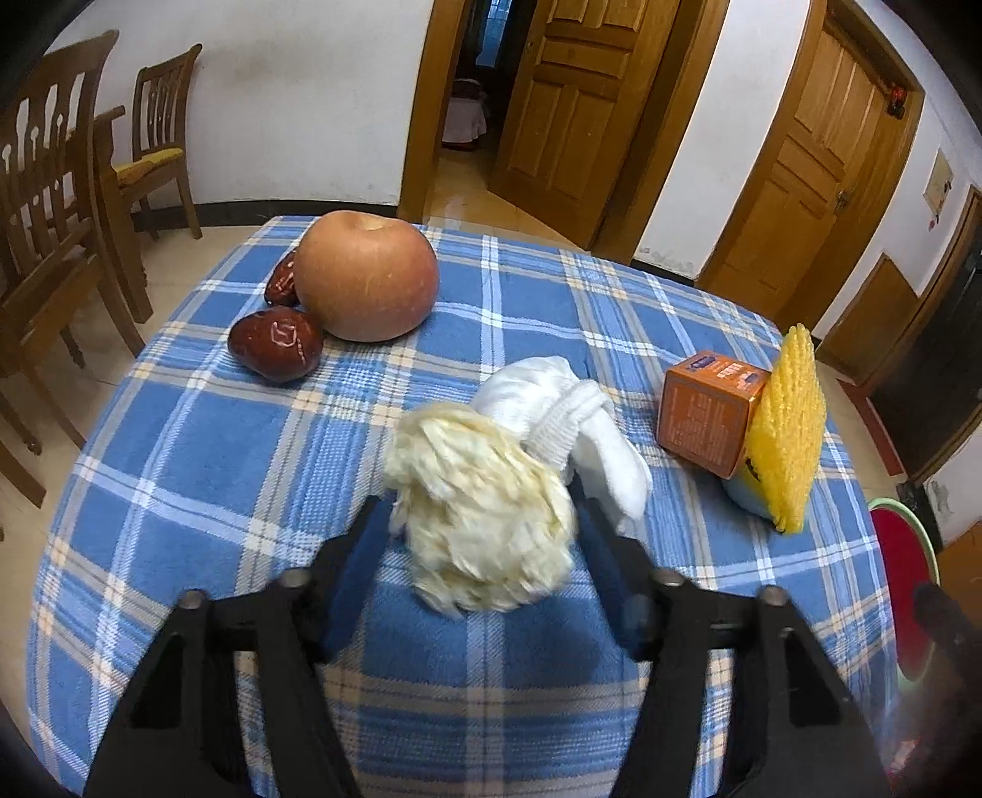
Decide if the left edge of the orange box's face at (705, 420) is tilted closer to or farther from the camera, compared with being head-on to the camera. farther
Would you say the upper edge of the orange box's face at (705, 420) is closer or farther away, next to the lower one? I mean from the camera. closer
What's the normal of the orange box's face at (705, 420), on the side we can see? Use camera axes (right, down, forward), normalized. [-0.83, 0.30, -0.46]
